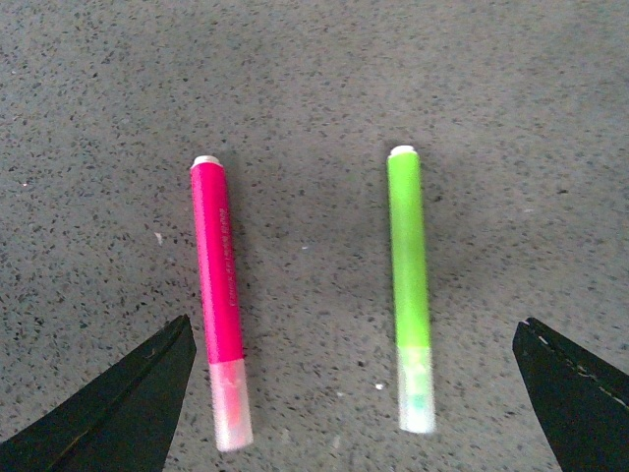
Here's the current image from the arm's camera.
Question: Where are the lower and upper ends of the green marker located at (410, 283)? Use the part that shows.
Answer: (417, 432) and (403, 145)

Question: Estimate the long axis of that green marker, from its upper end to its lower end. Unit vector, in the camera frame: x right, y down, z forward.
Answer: x=0.00, y=0.98, z=-0.22

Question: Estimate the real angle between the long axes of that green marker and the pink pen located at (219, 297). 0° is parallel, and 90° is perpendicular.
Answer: 9 degrees

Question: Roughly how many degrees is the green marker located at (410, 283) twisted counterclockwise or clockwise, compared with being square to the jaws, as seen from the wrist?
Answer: 1 degree counterclockwise

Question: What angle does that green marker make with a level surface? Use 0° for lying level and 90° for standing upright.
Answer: 2 degrees

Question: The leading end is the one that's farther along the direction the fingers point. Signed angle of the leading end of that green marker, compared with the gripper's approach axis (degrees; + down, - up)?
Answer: -48

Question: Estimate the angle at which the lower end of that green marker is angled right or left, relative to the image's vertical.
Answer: 3 degrees right

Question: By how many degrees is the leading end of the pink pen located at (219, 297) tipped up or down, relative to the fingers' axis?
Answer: 47 degrees up

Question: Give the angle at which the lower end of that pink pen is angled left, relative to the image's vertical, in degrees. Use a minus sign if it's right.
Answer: -6

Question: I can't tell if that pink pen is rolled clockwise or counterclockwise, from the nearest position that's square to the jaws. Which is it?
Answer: counterclockwise

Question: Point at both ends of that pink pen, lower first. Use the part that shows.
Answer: (236, 449) and (204, 156)

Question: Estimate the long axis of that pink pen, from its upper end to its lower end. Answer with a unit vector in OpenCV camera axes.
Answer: x=0.16, y=0.96, z=-0.23

